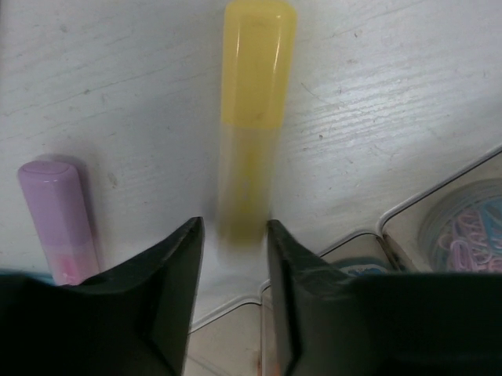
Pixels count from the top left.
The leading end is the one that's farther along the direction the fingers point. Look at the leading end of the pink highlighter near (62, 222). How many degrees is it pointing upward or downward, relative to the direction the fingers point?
72 deg up

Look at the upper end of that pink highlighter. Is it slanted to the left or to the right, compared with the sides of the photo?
Left

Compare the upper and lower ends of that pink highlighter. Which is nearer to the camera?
Upper

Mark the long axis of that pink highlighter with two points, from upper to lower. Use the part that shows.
(45, 159) and (79, 283)

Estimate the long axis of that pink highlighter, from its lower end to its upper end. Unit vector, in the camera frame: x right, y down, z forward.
x=0.12, y=-0.84, z=-0.53

